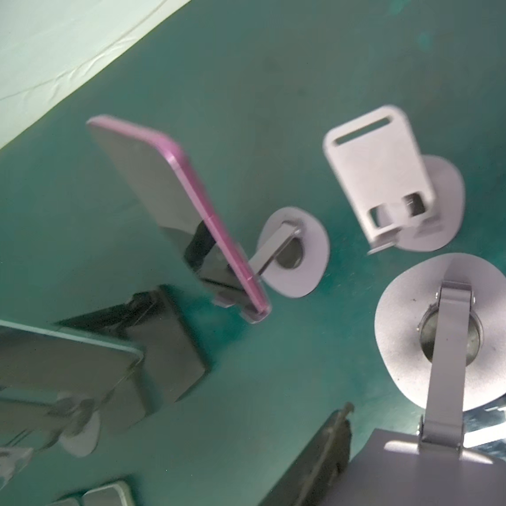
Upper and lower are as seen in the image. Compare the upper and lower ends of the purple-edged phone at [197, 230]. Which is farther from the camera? the lower end
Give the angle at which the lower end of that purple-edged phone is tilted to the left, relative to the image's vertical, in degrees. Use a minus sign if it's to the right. -35
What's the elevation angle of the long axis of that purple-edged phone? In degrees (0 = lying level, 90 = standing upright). 41 degrees
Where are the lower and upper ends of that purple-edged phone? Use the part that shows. [260, 320] and [113, 112]
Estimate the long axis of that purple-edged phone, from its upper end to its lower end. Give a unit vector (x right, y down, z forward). [0.40, 0.75, 0.53]
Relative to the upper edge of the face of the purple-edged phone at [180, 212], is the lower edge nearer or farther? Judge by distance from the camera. farther
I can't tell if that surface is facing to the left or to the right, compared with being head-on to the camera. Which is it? to the left
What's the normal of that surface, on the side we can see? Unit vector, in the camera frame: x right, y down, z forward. [-0.68, 0.62, -0.38]
